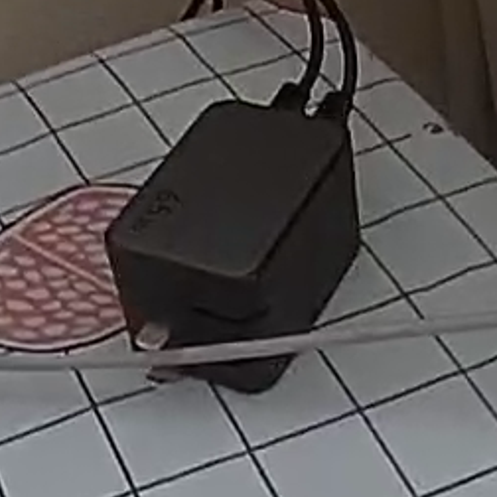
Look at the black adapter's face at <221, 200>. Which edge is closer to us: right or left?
Right.
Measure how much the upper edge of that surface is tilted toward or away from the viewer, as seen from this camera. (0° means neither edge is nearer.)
51° away.
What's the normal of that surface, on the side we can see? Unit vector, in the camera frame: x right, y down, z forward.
[-0.09, -0.75, -0.66]
